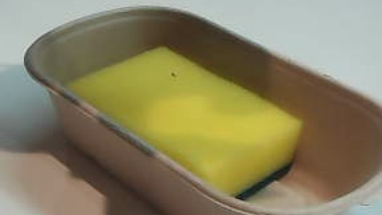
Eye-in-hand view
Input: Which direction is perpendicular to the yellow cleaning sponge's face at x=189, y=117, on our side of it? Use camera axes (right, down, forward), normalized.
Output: (0.08, -0.83, -0.55)
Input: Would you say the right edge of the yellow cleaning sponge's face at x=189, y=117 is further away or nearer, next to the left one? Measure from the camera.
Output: further away
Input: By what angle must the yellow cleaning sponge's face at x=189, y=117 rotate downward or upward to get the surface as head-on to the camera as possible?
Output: turn it 56° down
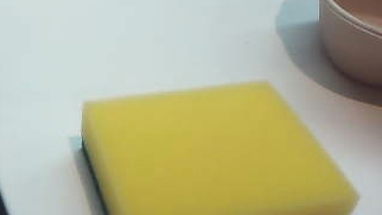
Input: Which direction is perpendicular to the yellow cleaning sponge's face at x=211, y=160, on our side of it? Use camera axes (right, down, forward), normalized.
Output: (0.21, -0.69, -0.69)
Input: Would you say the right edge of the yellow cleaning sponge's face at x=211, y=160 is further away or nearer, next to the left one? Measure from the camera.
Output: further away
